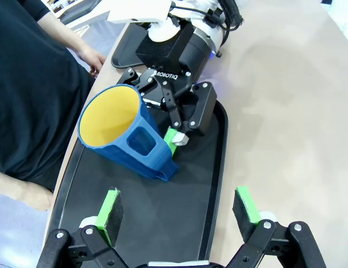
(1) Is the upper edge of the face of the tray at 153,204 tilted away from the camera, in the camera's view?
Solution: yes
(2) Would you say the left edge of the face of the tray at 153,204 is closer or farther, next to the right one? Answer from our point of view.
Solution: farther
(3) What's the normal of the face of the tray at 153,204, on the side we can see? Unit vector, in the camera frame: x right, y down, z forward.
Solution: x=-0.31, y=-0.49, z=-0.82
